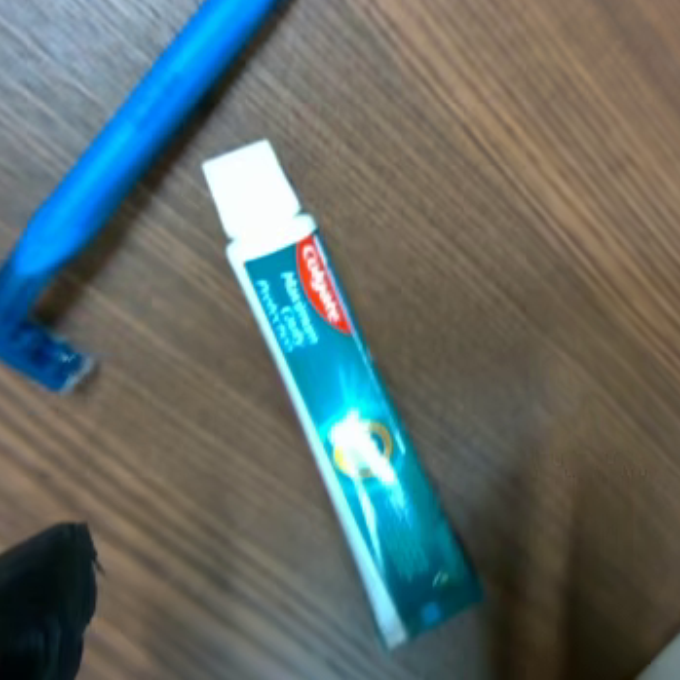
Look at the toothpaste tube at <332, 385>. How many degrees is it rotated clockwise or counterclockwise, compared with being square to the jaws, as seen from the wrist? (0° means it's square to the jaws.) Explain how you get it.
Ends: upper <233, 151>; lower <435, 626>
Axis, lower to upper (right, down, forward): (-0.35, -0.87, -0.34)
Fingers: (0.09, -0.45, 0.89)
Result: Counterclockwise by 19°.

